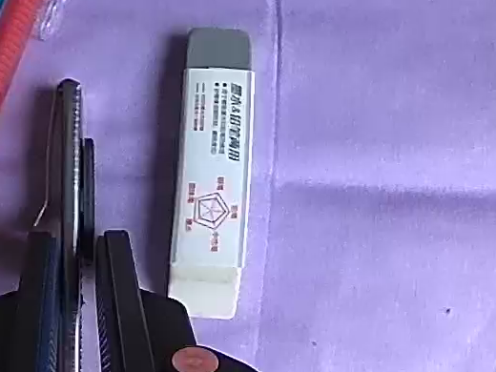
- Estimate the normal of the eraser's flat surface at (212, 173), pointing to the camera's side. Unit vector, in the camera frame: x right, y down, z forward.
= [0.11, -0.15, -0.98]
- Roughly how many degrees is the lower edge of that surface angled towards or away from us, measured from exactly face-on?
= Towards by 10°
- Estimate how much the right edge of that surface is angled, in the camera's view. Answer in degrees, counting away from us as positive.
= 3
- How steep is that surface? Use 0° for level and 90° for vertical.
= 2°
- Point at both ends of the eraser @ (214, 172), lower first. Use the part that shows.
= (201, 316) and (220, 28)
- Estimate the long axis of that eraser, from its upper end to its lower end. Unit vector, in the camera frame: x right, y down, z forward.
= [-0.05, 0.99, -0.15]
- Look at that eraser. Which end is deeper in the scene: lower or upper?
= Upper
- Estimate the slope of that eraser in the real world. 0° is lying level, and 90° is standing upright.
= 2°
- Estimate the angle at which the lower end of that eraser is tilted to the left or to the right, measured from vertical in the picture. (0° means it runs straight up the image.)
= Left by 4°
